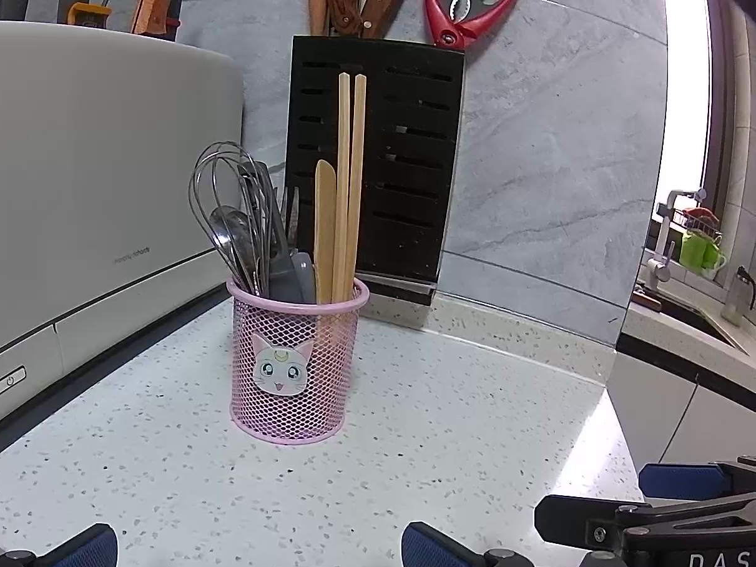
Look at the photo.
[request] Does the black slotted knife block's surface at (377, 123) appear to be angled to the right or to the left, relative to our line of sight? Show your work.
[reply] Normal (right, down, forward): (-0.20, 0.25, -0.95)
Result: to the left
